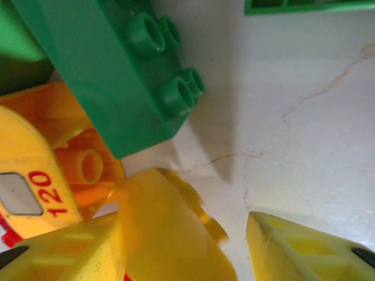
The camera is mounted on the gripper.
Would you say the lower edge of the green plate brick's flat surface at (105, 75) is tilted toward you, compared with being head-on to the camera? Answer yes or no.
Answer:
No
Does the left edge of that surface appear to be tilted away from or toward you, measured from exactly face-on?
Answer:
Away
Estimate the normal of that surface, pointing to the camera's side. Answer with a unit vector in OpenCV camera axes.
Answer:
x=-0.24, y=0.43, z=-0.87
